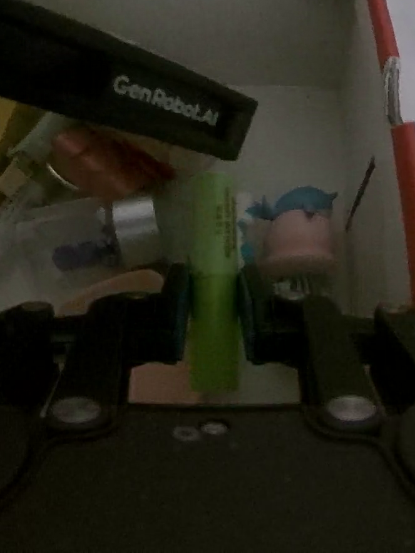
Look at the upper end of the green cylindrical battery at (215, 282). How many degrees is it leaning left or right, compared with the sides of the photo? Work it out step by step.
Ends: upper (214, 172); lower (216, 391)
Result: 1° left

